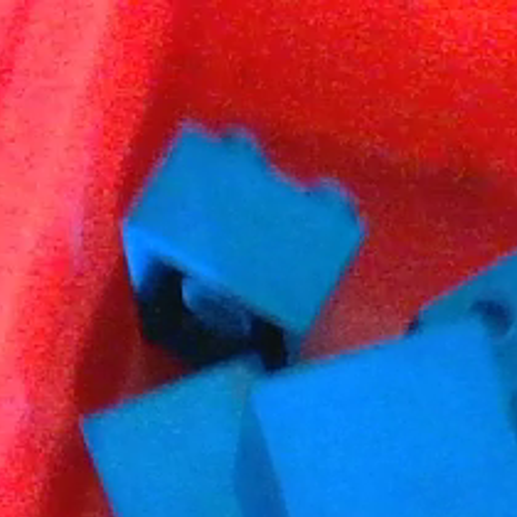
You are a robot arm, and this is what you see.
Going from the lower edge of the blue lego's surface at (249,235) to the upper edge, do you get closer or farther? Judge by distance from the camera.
Farther
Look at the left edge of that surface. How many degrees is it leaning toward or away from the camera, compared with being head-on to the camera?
5° toward the camera
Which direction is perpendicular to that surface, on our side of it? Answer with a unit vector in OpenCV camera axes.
[0.08, -0.40, -0.91]
